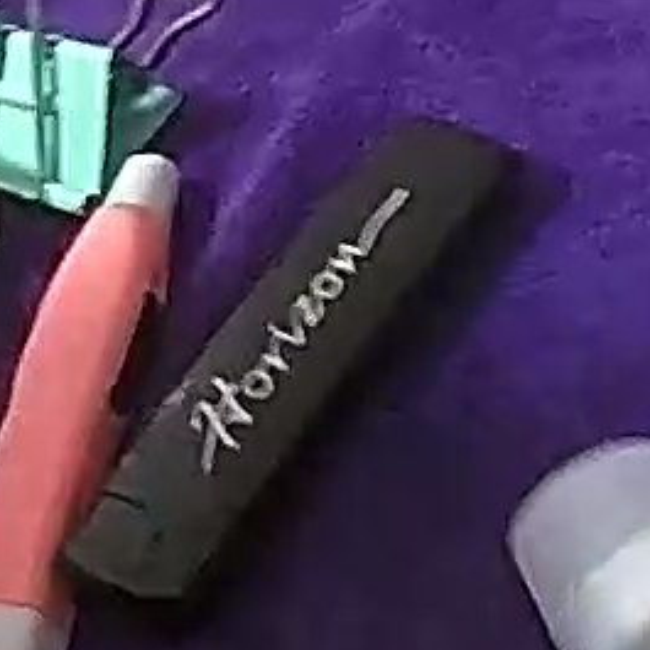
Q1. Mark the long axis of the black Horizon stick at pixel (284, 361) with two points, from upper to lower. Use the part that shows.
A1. (471, 123) and (106, 606)

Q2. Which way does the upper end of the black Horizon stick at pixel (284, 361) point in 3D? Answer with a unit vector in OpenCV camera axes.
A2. (0.58, -0.75, 0.31)

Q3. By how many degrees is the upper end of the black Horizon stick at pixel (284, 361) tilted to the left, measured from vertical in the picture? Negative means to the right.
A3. -37

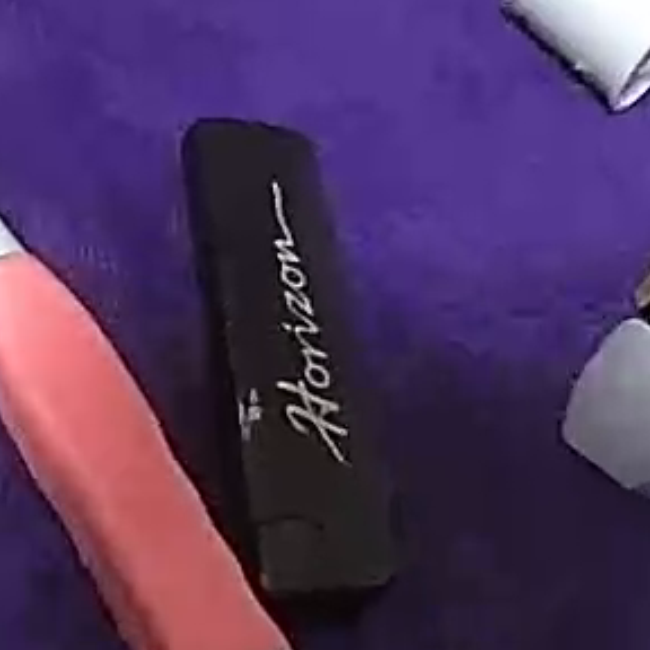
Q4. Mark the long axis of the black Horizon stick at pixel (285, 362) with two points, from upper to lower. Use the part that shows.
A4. (237, 114) and (325, 611)

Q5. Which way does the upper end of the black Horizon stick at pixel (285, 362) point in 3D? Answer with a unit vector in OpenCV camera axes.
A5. (-0.17, -0.83, 0.54)

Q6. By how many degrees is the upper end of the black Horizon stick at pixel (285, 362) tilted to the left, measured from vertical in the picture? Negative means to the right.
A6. 10

